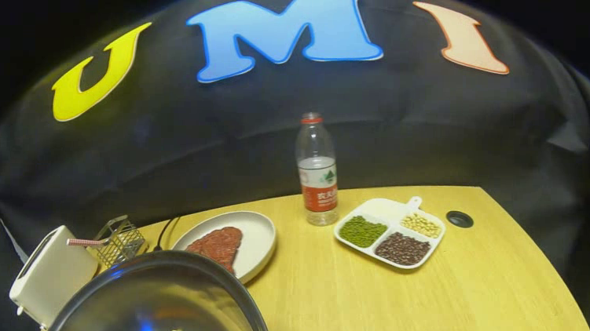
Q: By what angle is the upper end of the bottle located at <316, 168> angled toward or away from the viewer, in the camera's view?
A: Toward by 13°.
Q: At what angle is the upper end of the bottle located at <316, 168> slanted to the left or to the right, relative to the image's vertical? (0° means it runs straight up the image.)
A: Left by 5°.
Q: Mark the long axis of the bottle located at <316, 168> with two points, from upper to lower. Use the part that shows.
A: <310, 112> and <321, 225>
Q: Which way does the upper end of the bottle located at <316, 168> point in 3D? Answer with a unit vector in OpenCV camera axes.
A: (-0.11, -0.97, -0.20)
